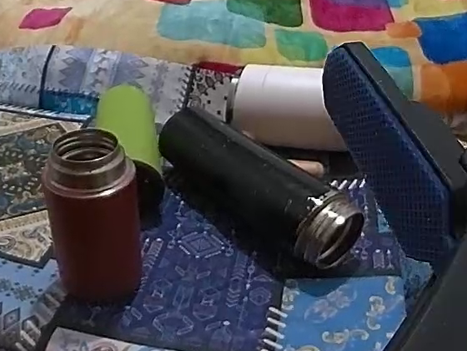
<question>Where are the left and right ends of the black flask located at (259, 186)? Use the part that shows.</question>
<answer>(167, 120) and (353, 247)</answer>
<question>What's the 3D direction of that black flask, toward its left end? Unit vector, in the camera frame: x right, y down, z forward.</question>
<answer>x=-0.63, y=-0.48, z=0.61</answer>
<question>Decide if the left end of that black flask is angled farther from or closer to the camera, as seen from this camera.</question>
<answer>farther</answer>
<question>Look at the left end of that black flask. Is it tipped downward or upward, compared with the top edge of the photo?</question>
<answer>up</answer>
